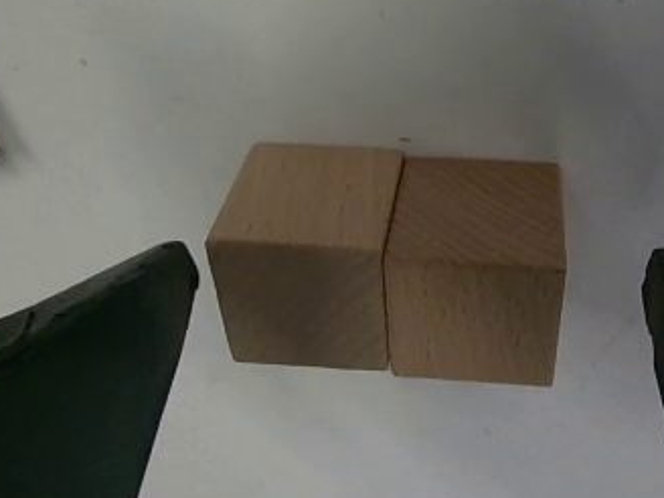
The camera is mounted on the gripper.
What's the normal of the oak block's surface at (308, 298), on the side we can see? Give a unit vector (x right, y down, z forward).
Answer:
(-0.19, 0.63, -0.76)
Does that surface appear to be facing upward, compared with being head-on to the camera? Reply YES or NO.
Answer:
NO
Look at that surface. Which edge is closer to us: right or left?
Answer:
Right
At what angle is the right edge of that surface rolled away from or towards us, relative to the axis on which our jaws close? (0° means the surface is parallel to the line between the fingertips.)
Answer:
4 degrees towards
